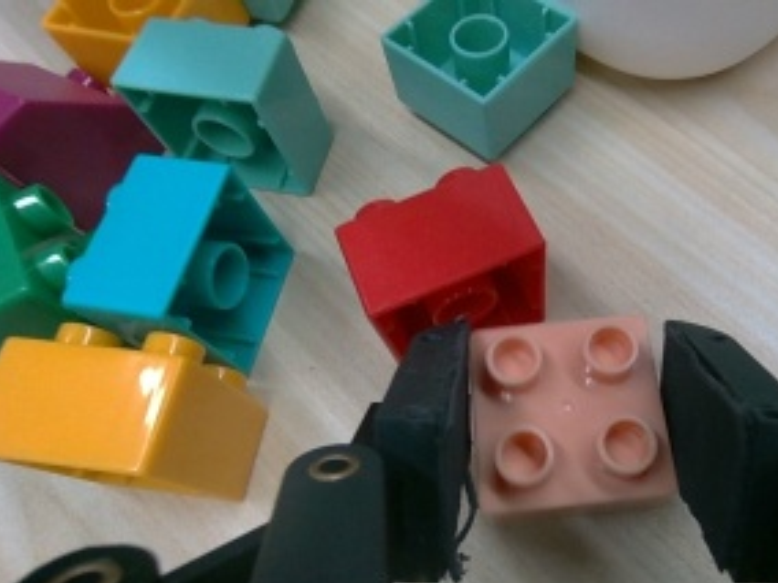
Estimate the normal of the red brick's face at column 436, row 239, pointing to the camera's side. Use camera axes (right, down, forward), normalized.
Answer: (-0.23, -0.43, -0.87)
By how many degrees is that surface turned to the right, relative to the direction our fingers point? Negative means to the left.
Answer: -4
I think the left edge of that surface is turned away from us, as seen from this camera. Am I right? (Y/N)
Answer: Y
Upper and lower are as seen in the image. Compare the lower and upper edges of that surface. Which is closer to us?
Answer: the lower edge
